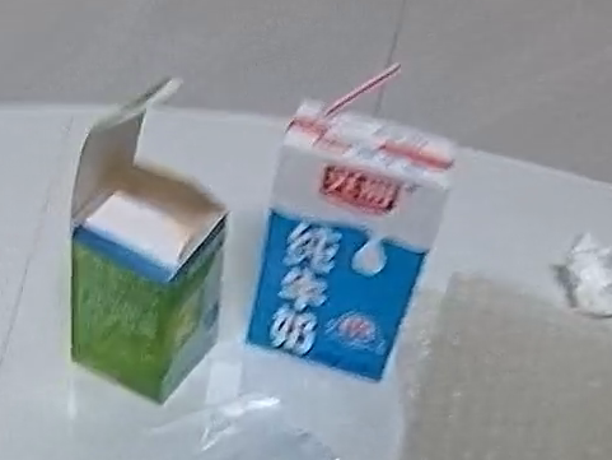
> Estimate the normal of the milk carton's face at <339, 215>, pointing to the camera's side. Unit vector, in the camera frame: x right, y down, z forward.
x=-0.19, y=0.53, z=-0.83
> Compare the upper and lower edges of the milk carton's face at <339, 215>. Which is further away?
the lower edge
